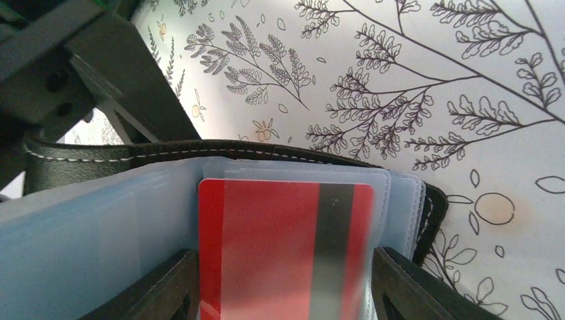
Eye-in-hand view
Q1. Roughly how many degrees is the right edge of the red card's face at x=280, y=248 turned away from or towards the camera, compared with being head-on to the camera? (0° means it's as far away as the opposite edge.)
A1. 4° away

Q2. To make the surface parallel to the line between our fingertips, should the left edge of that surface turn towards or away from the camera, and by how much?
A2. turn it 6° away from the camera

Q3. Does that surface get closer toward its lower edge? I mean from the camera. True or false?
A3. false

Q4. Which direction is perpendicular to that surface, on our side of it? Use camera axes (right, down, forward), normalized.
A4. x=0.07, y=0.17, z=-0.98

